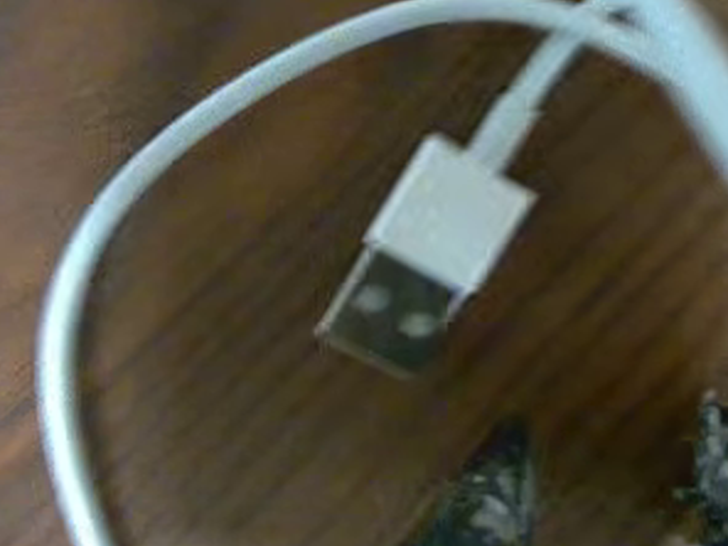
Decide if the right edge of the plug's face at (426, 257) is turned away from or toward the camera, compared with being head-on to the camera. Toward.
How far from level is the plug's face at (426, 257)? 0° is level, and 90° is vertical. 4°.
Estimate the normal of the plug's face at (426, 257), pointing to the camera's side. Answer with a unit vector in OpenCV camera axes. (-0.22, 0.12, -0.97)
